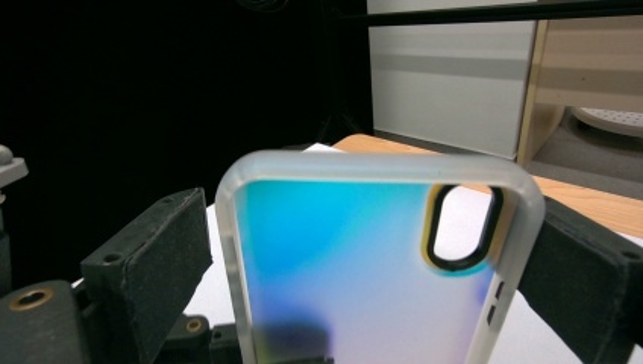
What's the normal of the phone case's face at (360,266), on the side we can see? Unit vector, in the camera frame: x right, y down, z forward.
(0.01, 0.43, -0.90)
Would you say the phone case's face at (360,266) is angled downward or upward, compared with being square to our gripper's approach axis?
down
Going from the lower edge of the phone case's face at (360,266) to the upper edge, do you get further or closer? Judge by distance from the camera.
closer
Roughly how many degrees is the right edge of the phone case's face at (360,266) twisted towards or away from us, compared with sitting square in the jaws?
0°
